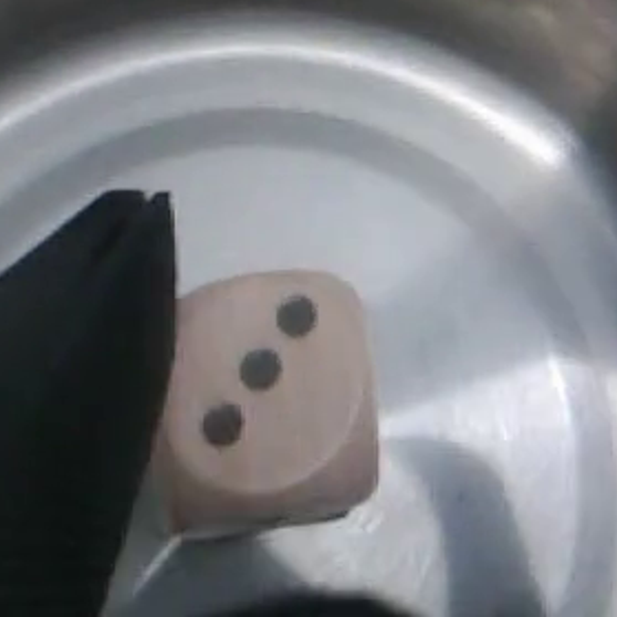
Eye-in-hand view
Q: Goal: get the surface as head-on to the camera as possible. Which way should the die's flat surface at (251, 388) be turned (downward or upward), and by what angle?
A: turn it downward by 10 deg
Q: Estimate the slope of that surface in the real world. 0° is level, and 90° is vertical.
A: 5 deg
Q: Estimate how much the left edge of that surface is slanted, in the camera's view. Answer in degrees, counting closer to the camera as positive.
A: 3
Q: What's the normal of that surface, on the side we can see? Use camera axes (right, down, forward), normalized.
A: x=0.09, y=-0.23, z=-0.97
